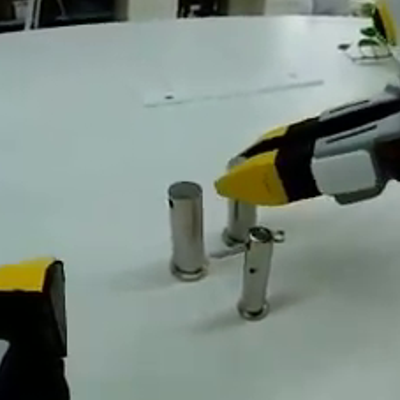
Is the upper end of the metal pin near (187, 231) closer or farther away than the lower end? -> closer
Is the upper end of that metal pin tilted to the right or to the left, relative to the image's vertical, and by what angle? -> 4° to the left
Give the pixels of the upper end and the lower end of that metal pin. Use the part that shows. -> (184, 182) and (190, 281)
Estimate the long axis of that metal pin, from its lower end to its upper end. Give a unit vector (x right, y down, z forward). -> (-0.01, -0.81, -0.59)
